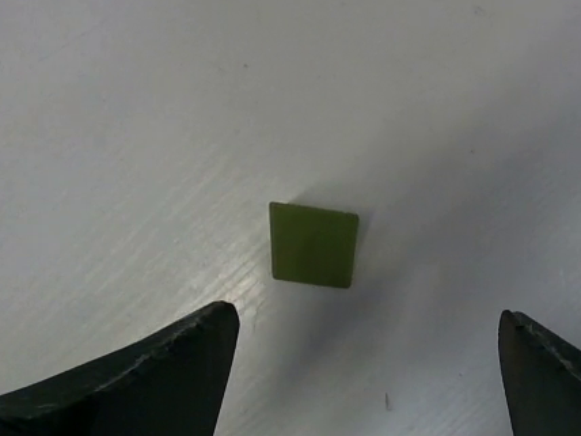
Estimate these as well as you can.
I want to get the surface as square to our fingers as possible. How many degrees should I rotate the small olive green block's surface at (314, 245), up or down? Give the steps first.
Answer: Normal (right, down, forward): x=-0.20, y=0.66, z=-0.72
Fingers: x=0.13, y=-0.72, z=0.68
Result: Turn it 4° down.
